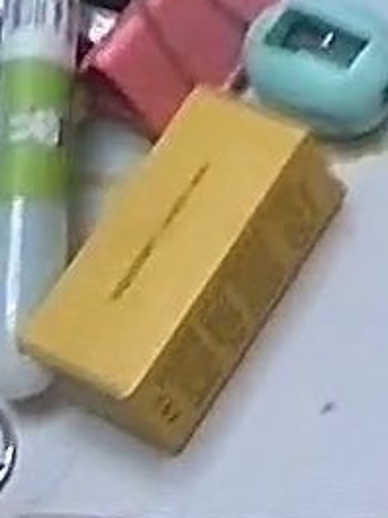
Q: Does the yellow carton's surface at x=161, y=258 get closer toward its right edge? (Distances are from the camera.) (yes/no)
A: yes
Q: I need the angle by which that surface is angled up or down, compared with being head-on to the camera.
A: up by 30°
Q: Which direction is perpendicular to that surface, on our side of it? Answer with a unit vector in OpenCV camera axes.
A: (-0.28, -0.47, -0.84)
